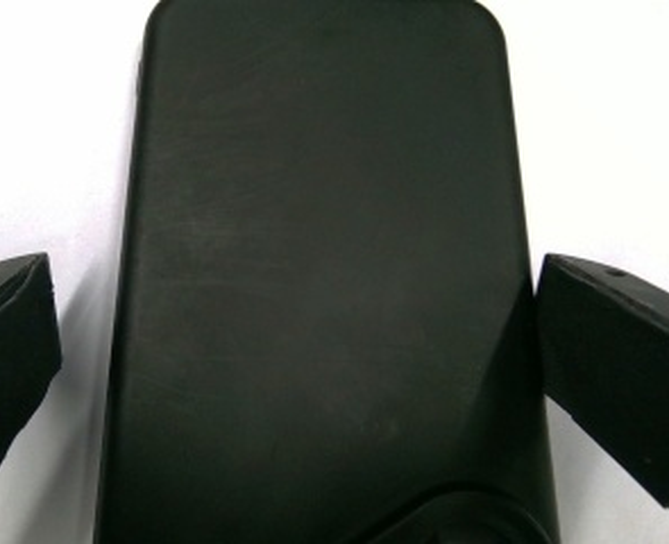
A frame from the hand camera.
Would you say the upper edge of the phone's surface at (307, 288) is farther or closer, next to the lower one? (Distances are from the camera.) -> Farther
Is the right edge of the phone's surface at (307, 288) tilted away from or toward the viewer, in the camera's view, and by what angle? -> 7 deg away
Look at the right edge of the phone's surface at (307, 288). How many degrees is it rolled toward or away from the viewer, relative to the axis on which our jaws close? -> 1 deg away
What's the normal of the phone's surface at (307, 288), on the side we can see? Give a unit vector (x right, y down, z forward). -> (0.16, -0.25, -0.95)
